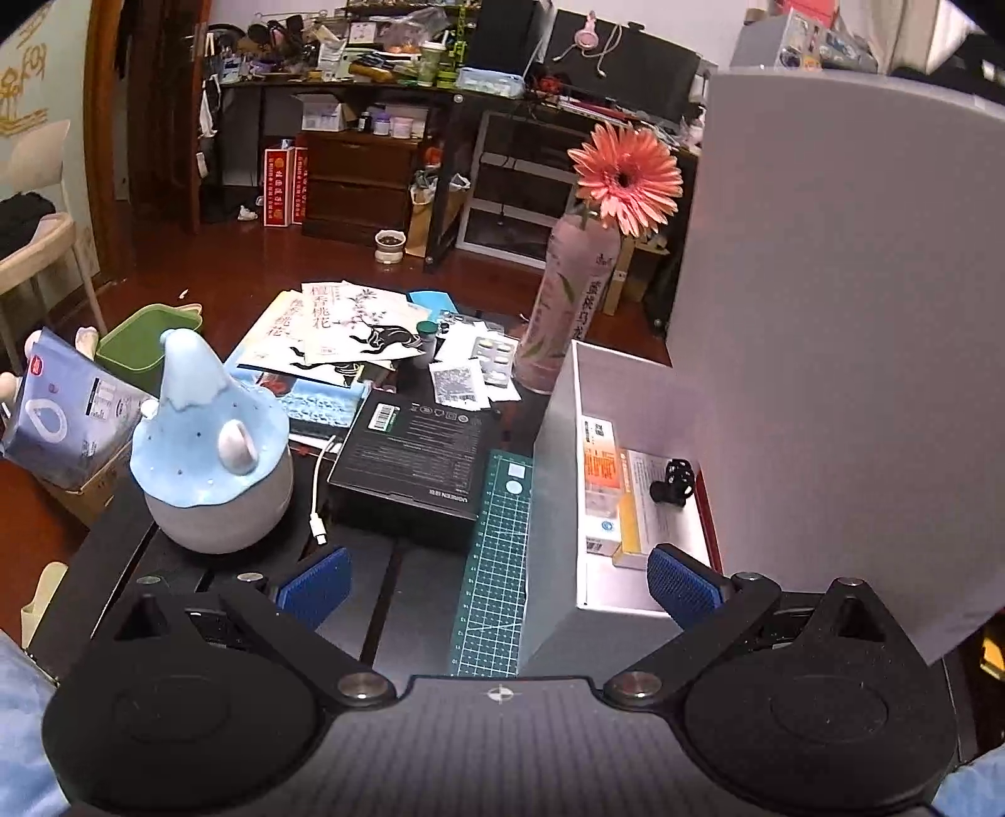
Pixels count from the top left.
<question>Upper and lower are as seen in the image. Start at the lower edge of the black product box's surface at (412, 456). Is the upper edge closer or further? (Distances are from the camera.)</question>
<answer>further</answer>
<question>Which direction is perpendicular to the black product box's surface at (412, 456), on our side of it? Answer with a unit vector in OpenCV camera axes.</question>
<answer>(0.21, -0.74, -0.64)</answer>
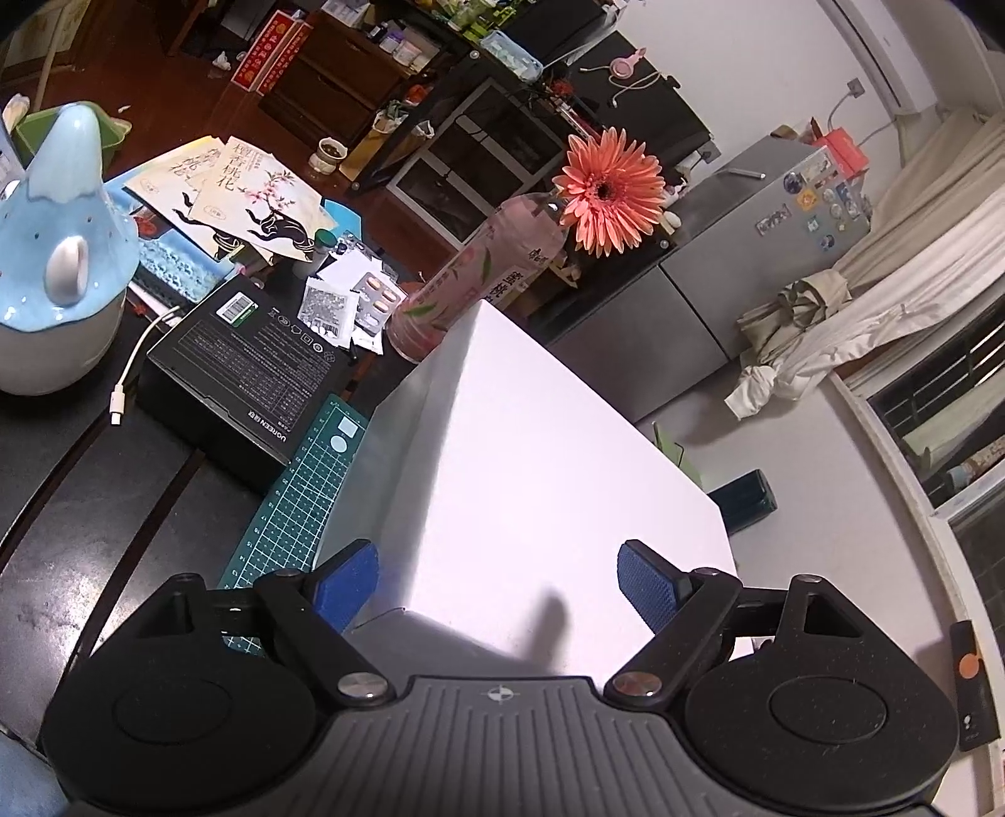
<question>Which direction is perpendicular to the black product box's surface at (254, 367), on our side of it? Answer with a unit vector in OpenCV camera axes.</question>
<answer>(0.69, -0.52, -0.50)</answer>
